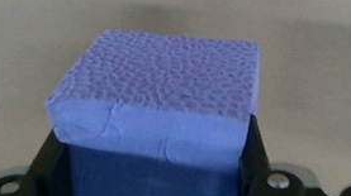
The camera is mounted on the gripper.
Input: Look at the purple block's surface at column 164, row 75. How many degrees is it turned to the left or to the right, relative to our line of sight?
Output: right by 4°
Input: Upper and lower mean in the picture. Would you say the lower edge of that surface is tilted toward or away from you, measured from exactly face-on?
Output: toward
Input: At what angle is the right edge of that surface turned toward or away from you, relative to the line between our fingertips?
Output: away by 4°
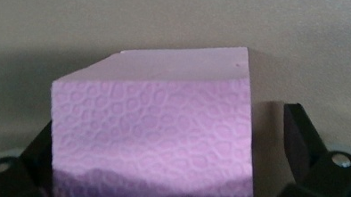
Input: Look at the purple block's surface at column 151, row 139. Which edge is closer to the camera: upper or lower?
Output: upper
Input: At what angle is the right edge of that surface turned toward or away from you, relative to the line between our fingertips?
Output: toward by 5°
